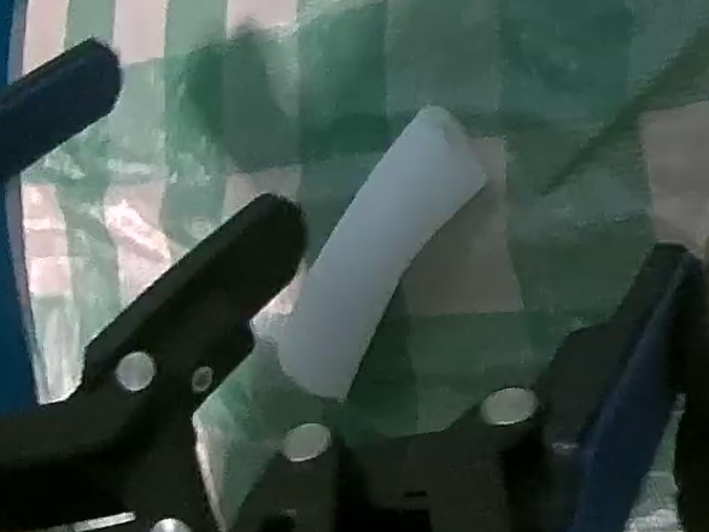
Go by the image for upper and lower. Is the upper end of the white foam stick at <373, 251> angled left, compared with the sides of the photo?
No.
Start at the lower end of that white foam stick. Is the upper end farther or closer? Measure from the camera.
Closer.
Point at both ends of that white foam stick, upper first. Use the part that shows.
<458, 122> and <298, 384>
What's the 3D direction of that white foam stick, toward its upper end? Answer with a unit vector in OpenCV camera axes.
[0.49, -0.71, -0.50]
